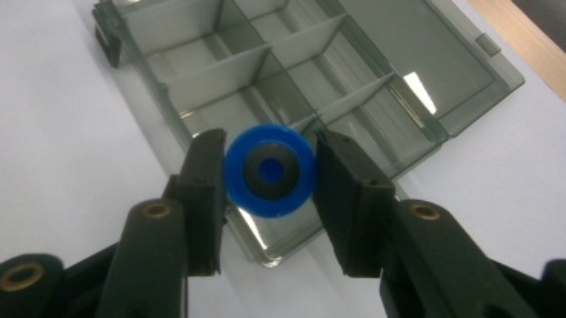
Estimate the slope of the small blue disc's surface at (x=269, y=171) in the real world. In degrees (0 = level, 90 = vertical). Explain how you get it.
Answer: Normal (right, down, forward): [0.14, 0.12, -0.98]
Up: [0.31, -0.33, -0.89]
Result: 28°
